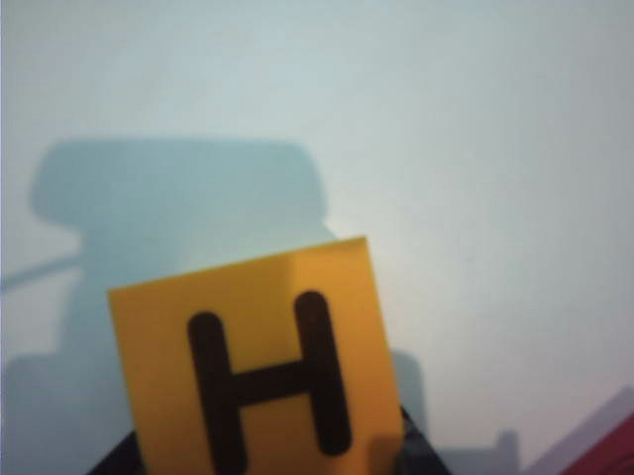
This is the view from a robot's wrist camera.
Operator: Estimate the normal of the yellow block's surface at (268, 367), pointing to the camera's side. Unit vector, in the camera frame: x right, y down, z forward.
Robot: [0.05, -0.04, -1.00]
